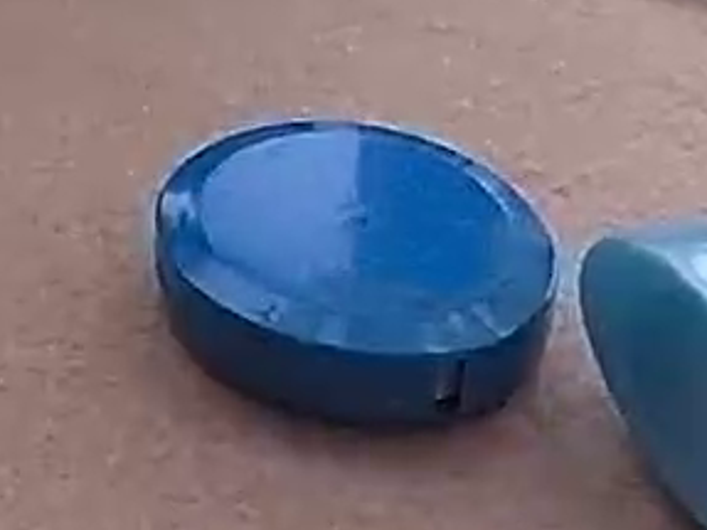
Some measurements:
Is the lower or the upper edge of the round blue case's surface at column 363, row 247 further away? the upper edge
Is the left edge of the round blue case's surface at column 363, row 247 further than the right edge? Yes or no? no
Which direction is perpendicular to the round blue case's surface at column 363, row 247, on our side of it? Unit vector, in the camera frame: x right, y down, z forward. x=0.09, y=-0.76, z=-0.64
